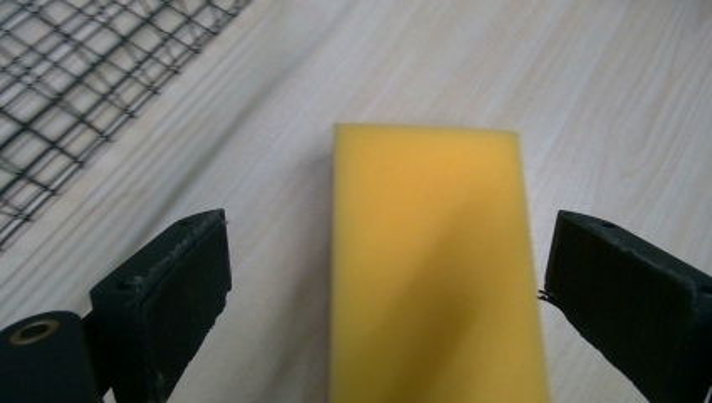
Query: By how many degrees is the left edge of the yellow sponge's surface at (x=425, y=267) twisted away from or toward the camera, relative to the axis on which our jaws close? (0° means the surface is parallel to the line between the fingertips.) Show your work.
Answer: Normal (right, down, forward): (0.08, -0.26, -0.96)
Line between the fingertips: (1.00, 0.00, 0.00)
Result: toward the camera by 5 degrees
